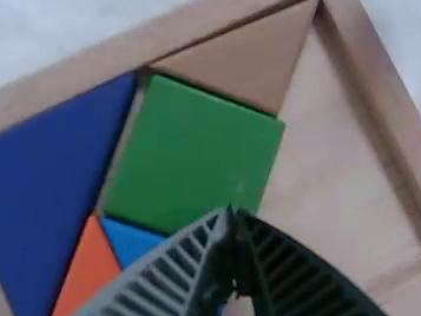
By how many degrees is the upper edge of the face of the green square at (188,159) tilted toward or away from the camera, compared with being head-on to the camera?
5° away.

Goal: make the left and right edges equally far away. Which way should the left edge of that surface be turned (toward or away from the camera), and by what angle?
Turn it 3° toward the camera.

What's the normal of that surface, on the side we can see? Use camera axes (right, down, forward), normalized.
x=-0.01, y=-0.10, z=-1.00

